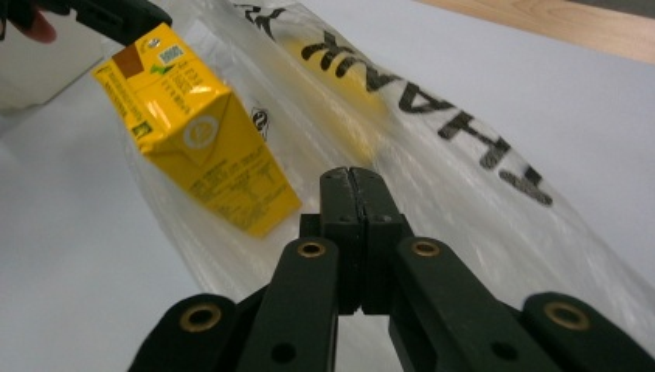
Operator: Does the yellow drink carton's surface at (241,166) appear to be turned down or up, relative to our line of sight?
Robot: down
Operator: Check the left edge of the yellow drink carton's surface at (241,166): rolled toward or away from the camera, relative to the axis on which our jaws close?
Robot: toward
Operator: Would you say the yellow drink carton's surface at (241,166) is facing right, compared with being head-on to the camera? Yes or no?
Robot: yes
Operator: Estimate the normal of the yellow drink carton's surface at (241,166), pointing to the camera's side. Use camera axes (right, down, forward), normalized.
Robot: [0.60, 0.61, -0.52]
